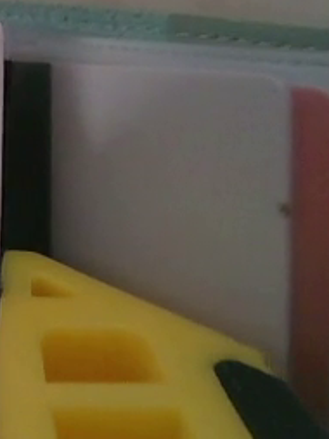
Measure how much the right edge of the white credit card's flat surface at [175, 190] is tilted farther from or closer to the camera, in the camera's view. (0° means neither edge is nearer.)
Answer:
28° closer to the camera
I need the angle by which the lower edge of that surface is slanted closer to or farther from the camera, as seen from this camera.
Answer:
6° farther from the camera
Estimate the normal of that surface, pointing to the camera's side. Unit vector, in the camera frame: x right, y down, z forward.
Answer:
(-0.47, 0.13, -0.87)
